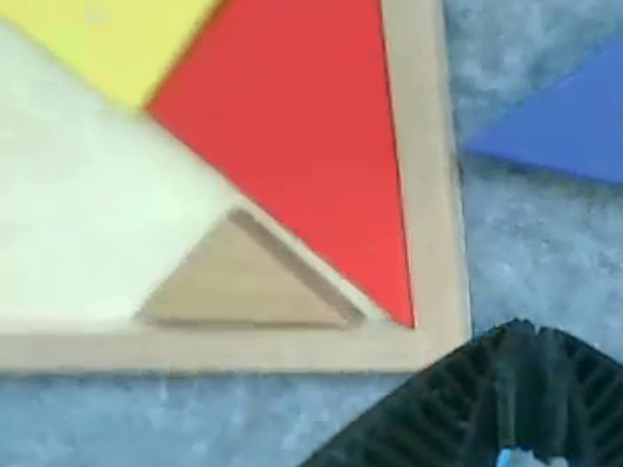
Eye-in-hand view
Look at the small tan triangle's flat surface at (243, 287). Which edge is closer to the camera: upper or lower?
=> Upper
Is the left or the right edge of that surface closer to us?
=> Right
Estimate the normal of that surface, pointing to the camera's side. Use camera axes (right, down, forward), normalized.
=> (-0.34, 0.33, -0.88)
